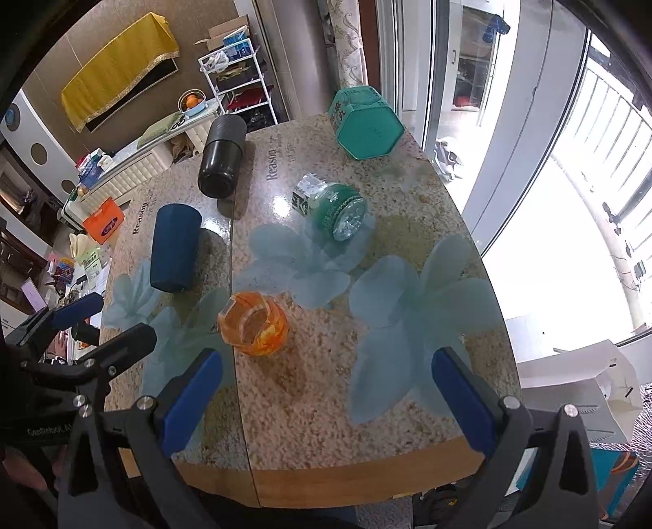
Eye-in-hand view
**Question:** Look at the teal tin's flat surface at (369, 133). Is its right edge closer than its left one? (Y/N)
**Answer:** N

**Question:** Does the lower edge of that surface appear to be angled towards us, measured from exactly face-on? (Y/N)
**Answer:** N

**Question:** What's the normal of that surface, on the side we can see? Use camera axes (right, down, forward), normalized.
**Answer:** x=0.17, y=0.86, z=-0.49

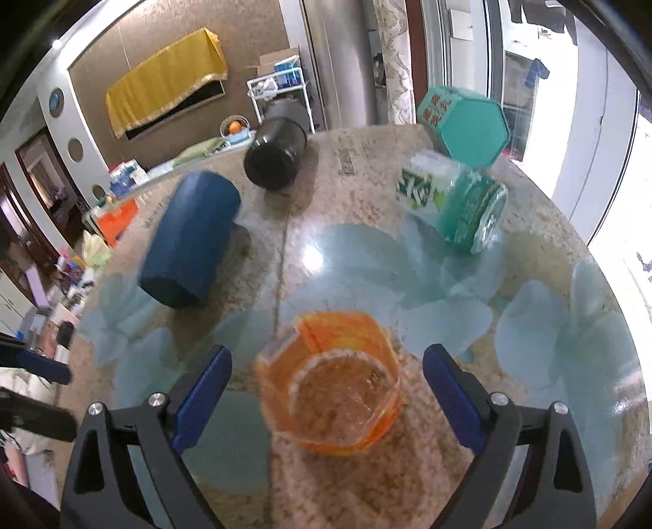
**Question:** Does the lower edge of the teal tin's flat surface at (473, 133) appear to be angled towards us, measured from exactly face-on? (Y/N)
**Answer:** N

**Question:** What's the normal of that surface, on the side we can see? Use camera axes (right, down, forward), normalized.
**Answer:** x=0.03, y=0.72, z=-0.69

